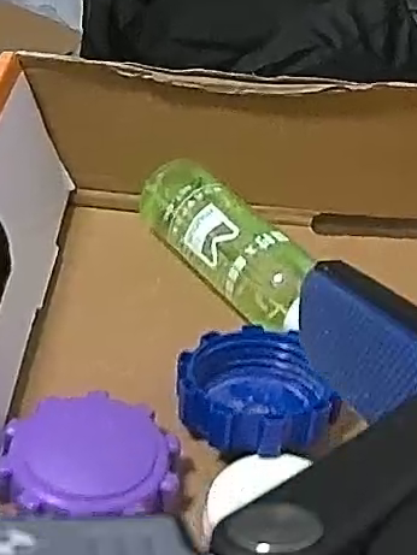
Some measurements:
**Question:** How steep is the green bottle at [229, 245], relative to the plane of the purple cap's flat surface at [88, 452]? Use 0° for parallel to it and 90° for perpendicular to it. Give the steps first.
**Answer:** Ends: right [305, 317]; left [152, 172]
Axis, left to right (right, down, forward): [0.57, 0.58, -0.57]
Other normal: [0.04, -0.79, -0.61]
Result: 5 degrees

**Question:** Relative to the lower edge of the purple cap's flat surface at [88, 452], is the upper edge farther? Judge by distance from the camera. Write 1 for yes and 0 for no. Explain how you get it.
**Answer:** Normal (right, down, forward): [0.04, -0.79, -0.61]
Result: 1

